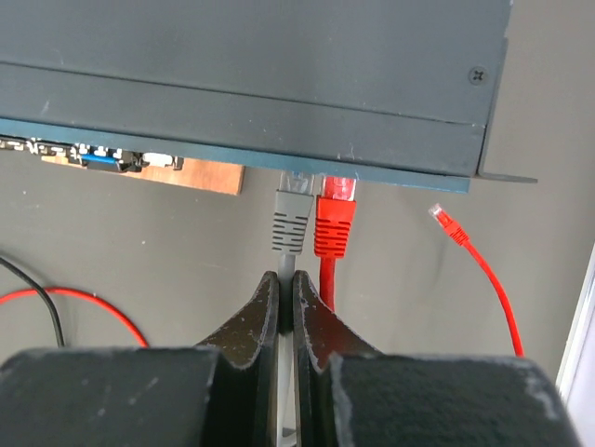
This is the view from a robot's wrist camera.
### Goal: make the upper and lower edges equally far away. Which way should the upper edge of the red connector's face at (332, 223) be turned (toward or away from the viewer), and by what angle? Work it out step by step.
Normal (right, down, forward): [0.06, 0.30, -0.95]
Result: Turn it 18° away from the viewer.

